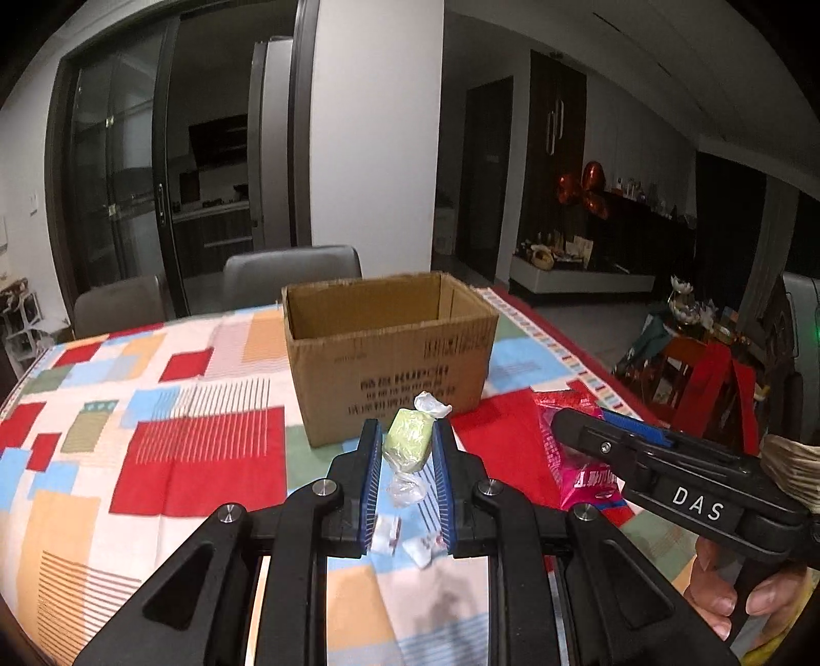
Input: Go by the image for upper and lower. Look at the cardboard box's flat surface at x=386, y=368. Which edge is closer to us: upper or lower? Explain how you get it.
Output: Normal (right, down, forward): [0.35, 0.49, -0.80]
Result: Upper
